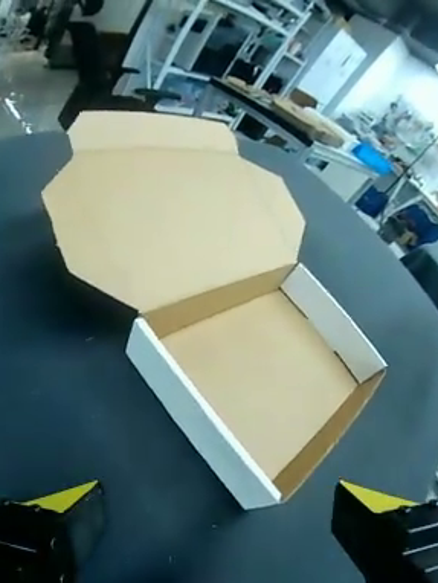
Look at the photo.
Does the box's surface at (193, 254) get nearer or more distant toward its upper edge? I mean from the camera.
More distant
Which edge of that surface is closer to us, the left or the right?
Left
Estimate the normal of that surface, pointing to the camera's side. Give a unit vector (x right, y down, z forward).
(0.60, -0.35, -0.72)
